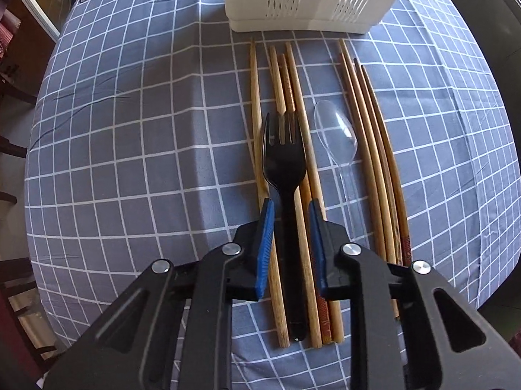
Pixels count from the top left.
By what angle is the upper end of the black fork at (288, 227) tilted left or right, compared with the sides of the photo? Left by 4 deg.
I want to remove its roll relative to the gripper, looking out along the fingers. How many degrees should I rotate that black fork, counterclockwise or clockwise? Turn it clockwise by 4 deg.
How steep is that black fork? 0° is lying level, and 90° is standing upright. 5 deg.
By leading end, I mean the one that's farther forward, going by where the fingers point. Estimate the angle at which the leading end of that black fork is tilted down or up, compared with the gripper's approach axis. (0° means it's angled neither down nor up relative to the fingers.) Up by 68 deg.
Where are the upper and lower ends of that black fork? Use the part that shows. (281, 111) and (295, 341)
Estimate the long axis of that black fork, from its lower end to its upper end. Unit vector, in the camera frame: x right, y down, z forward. x=-0.05, y=-1.00, z=-0.07
